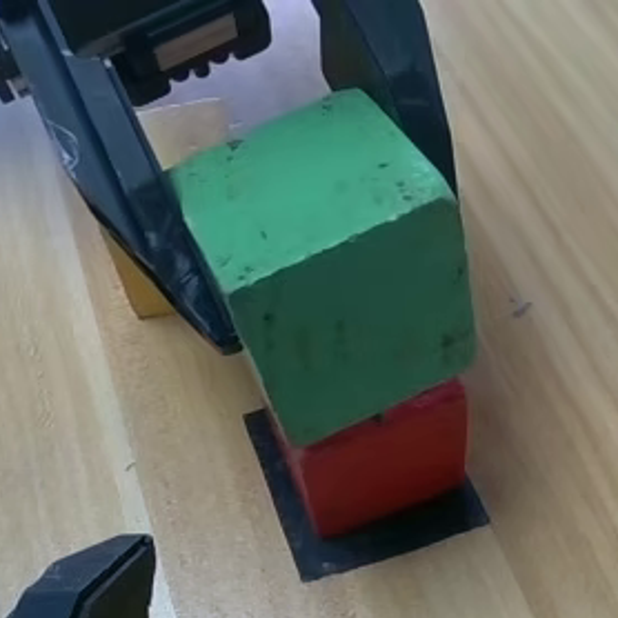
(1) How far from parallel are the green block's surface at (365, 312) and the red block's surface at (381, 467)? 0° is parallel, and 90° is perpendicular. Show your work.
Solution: Normal (right, down, forward): (0.32, 0.53, -0.78)
Other normal: (0.33, 0.68, -0.65)
Result: 12 deg
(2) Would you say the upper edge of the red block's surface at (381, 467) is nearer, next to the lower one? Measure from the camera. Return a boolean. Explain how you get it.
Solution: Normal (right, down, forward): (0.33, 0.68, -0.65)
Result: true
